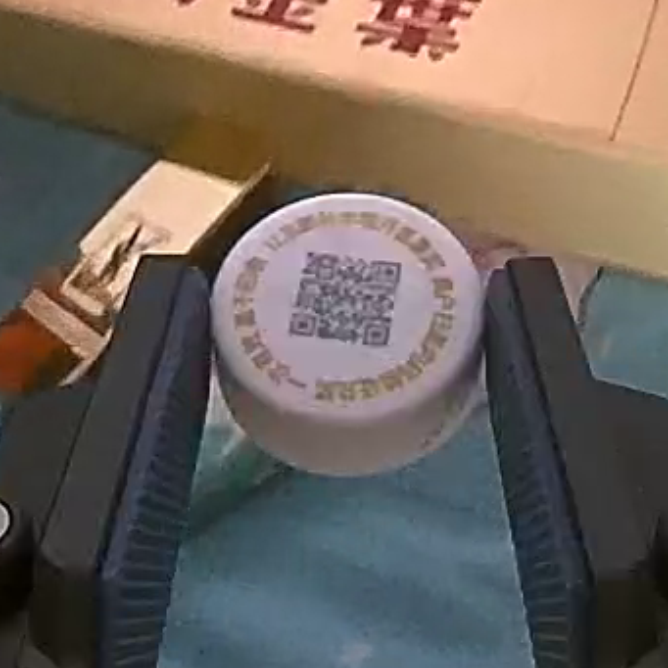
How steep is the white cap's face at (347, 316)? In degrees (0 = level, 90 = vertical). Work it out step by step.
Normal (right, down, forward): x=-0.10, y=-0.39, z=-0.92
Up: x=-0.13, y=-0.50, z=-0.85
Result: 8 deg
